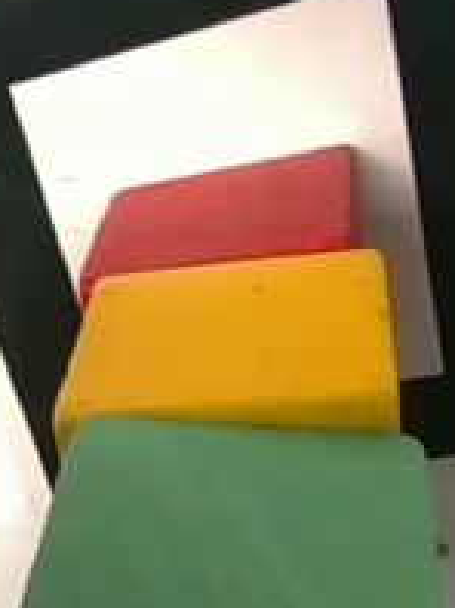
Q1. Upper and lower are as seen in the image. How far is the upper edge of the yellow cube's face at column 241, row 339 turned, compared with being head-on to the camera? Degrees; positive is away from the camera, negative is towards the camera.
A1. 62

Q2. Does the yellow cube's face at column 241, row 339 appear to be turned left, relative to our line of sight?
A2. Yes

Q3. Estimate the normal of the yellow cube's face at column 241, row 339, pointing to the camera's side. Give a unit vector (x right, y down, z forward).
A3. [-0.10, -0.89, -0.44]

